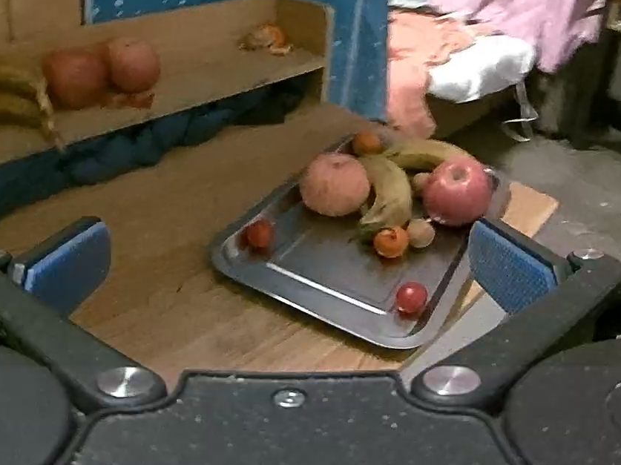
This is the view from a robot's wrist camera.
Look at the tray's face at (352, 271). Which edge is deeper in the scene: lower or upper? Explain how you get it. Normal (right, down, forward): x=0.06, y=-0.79, z=-0.61
Result: upper
